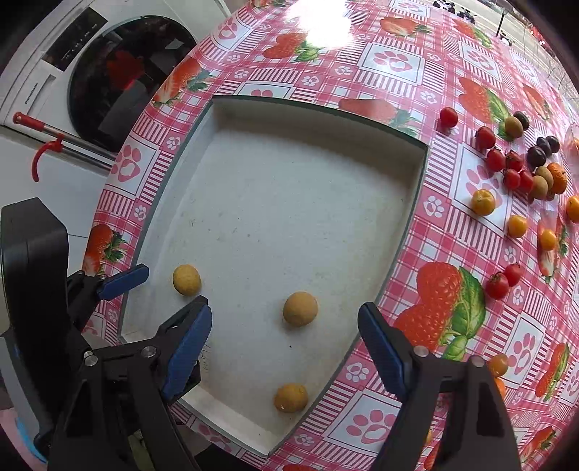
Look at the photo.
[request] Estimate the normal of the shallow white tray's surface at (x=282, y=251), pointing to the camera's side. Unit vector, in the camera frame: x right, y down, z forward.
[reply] [-0.24, -0.15, -0.96]
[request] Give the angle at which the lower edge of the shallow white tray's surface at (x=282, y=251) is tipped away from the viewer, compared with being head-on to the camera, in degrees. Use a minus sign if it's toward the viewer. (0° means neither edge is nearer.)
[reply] -5
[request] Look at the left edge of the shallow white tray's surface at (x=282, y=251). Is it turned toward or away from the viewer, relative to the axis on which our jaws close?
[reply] away
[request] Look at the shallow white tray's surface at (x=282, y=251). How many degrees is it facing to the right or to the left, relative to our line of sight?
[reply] 16 deg left
